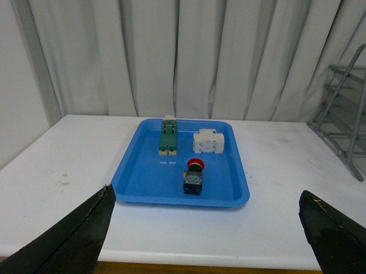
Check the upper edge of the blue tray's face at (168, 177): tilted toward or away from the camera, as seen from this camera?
away from the camera
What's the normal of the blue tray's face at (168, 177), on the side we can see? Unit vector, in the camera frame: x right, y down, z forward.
[0.01, -0.85, -0.53]
